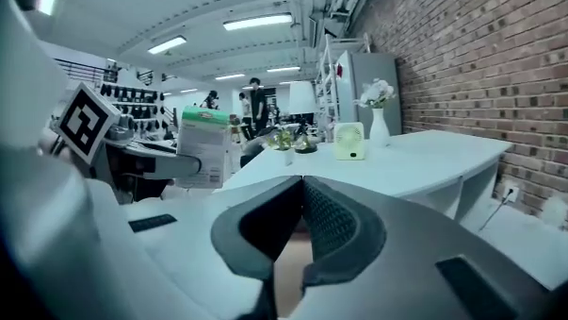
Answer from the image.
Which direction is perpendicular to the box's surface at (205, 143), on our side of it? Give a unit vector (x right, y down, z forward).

[0.56, 0.18, -0.81]

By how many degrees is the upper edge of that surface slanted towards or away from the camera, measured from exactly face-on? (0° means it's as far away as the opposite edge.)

towards the camera by 7 degrees

